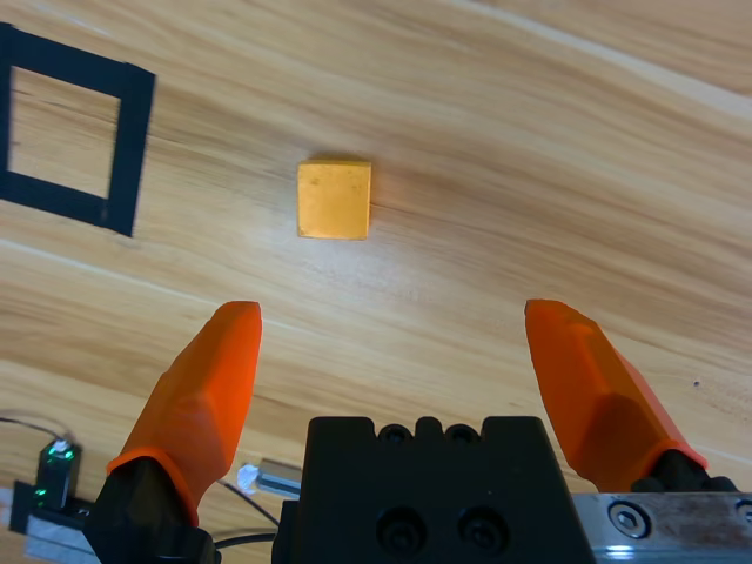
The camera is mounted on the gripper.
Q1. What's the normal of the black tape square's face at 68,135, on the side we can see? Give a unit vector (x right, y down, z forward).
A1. (-0.03, 0.30, -0.95)

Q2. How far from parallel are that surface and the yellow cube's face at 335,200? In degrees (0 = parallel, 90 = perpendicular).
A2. 2 degrees

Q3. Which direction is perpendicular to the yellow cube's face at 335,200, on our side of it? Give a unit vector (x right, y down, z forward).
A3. (-0.01, 0.29, -0.96)

